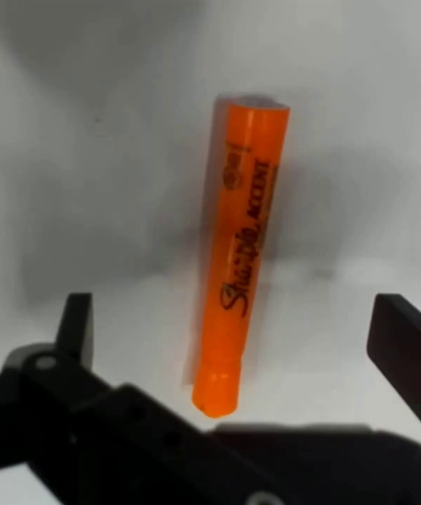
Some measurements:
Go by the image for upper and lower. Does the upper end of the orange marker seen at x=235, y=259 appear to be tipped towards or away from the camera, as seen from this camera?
towards
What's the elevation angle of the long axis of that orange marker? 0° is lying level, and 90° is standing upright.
4 deg
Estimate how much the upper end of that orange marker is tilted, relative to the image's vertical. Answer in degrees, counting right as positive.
8
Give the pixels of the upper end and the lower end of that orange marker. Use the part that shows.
x=257, y=99 and x=214, y=417
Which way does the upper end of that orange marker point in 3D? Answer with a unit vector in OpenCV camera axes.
x=0.10, y=-0.93, z=-0.34
